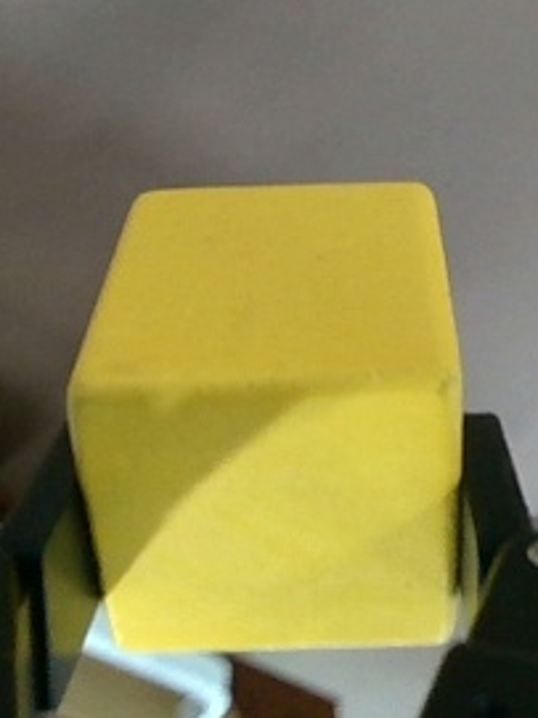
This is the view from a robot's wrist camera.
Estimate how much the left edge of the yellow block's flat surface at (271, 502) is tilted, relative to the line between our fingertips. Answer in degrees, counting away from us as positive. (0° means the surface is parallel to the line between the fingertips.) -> 0
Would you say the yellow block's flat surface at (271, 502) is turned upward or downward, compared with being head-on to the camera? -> down
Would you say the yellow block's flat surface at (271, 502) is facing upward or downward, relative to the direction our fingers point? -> down
